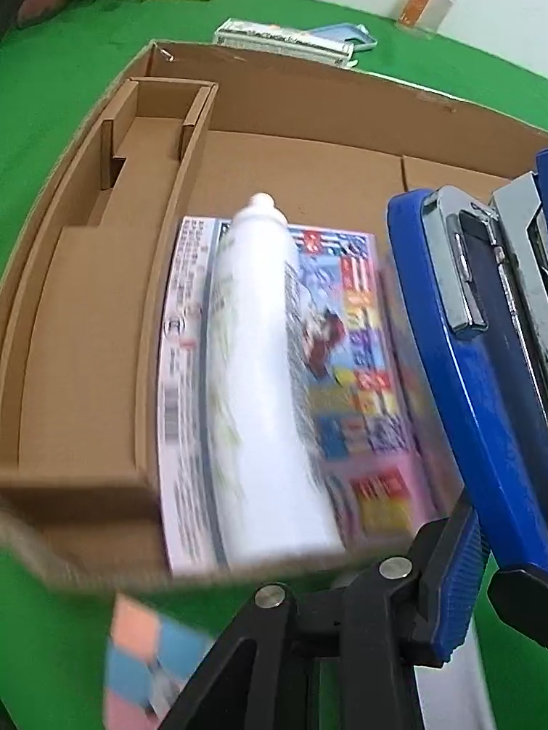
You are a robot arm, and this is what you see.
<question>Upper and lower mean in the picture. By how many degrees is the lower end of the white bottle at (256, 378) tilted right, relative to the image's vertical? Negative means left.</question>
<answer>4</answer>
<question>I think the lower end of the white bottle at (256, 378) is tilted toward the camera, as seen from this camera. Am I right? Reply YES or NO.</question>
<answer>YES</answer>
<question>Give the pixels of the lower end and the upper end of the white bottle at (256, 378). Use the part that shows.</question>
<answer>(287, 560) and (260, 193)</answer>
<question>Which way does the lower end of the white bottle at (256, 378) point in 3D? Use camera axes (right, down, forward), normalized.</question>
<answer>x=0.08, y=0.87, z=-0.49</answer>
